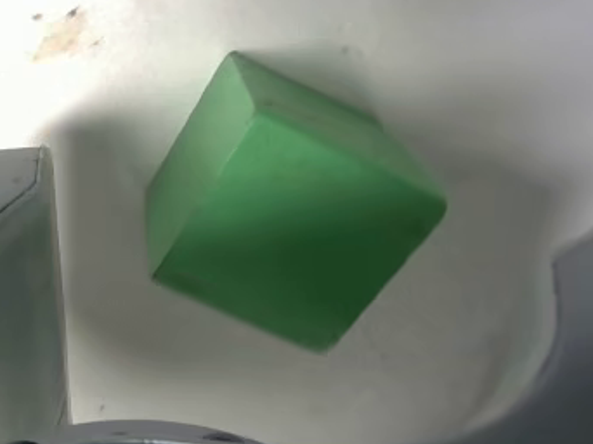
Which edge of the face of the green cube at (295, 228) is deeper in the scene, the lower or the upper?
The lower edge
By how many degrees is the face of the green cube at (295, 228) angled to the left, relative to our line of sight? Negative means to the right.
-14
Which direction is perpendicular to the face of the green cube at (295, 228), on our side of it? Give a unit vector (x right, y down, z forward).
[0.22, 0.44, -0.87]
